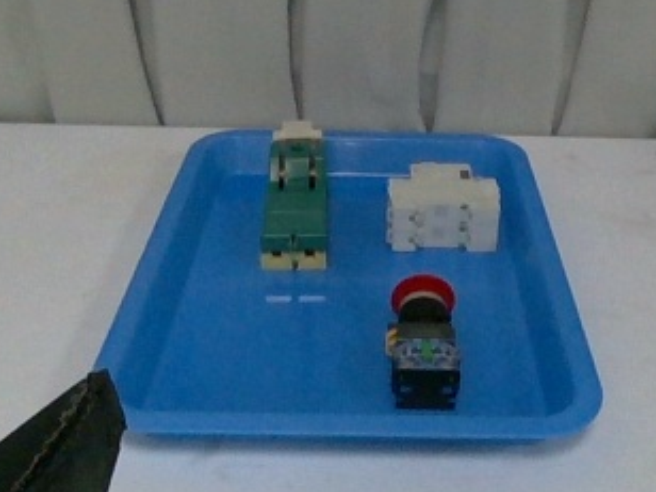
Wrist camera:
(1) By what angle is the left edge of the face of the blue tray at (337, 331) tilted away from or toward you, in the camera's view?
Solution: Away from me by 2°.
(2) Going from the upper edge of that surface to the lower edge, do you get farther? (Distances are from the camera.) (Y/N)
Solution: N
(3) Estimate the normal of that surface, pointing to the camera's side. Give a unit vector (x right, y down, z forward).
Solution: (-0.02, -0.83, -0.56)
